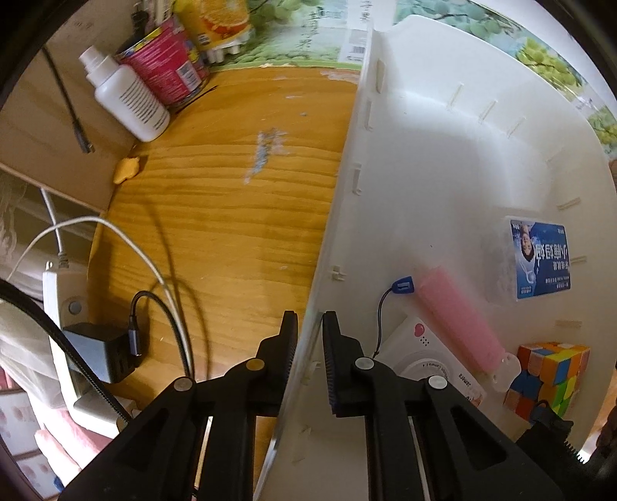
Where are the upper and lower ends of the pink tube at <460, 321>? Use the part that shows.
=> <421, 274> and <495, 369>
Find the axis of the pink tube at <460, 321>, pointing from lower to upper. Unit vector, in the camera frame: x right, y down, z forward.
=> [-0.67, -0.71, 0.22]
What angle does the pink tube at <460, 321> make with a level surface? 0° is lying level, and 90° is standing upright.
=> 2 degrees.
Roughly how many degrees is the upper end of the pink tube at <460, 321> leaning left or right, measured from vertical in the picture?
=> Left by 38 degrees.
